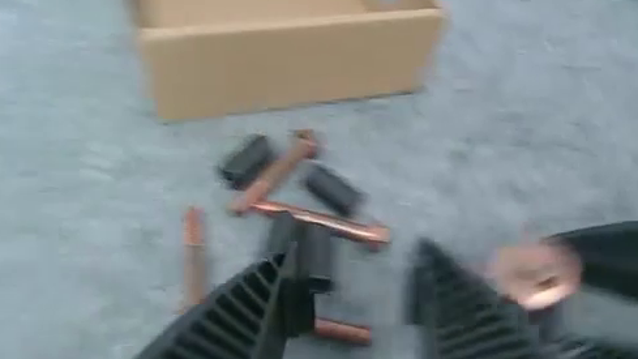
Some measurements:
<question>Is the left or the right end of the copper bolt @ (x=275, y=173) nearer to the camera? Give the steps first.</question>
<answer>Ends: left (x=232, y=213); right (x=316, y=135)
Axis, right to left (right, down, forward): x=-0.60, y=0.61, z=-0.52
Result: left</answer>
